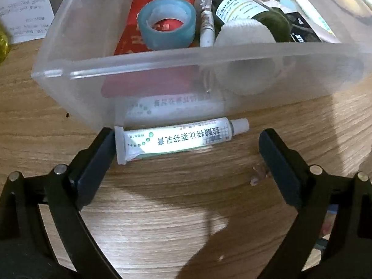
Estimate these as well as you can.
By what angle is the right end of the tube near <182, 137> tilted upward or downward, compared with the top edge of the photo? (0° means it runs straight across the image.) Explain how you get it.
Ends: right <248, 123>; left <115, 147>
Result: up by 10 deg
